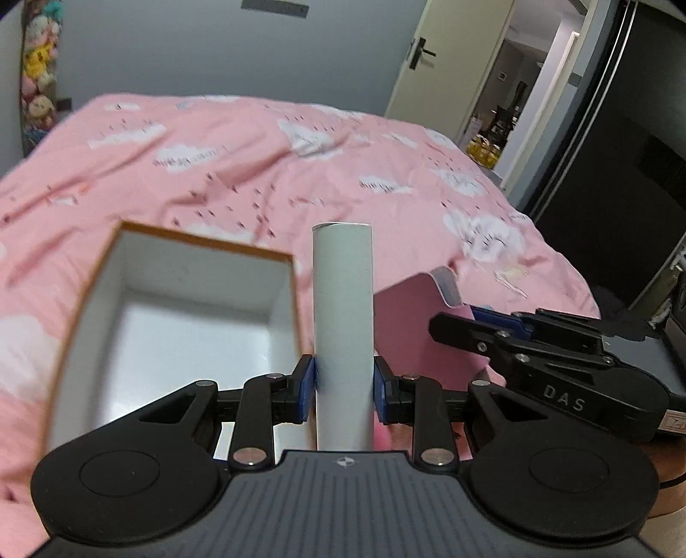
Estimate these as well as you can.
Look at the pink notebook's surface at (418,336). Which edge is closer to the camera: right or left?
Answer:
right
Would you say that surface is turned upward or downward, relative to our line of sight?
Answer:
down
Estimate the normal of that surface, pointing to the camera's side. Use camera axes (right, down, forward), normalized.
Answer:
(-0.64, 0.08, -0.76)
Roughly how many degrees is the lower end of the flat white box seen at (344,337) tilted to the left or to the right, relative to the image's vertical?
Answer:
right by 2 degrees
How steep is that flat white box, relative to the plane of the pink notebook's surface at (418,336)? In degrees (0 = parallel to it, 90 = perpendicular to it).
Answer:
8 degrees
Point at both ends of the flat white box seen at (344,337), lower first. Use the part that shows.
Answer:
(348,451) and (340,222)
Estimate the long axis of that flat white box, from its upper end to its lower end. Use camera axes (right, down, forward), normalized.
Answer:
(0.03, 1.00, -0.09)
